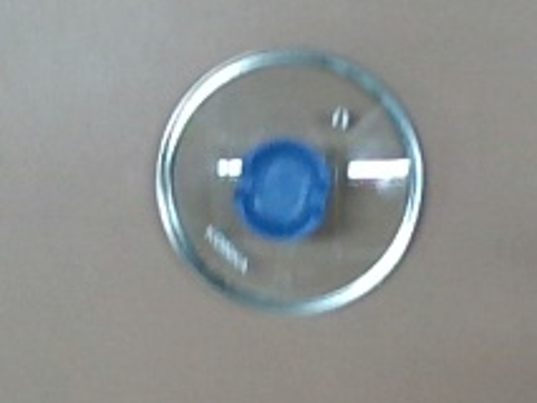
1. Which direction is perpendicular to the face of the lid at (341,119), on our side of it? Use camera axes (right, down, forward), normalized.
x=-0.10, y=0.08, z=-0.99
